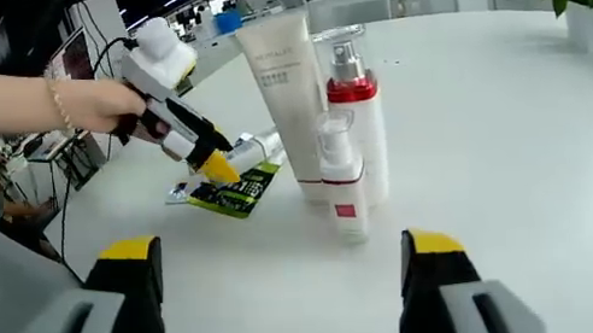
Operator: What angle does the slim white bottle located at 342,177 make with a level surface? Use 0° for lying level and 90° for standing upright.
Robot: 82°
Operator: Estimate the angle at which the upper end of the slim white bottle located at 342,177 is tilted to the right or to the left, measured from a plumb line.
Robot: right by 1°
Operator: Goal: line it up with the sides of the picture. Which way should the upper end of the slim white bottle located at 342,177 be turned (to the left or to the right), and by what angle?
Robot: turn it right by 11°
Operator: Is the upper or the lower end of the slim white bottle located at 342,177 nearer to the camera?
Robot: upper
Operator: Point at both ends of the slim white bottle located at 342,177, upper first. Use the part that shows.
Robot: 328,111 and 354,243
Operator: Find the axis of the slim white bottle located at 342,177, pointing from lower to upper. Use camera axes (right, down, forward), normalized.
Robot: [-0.25, -0.83, -0.49]
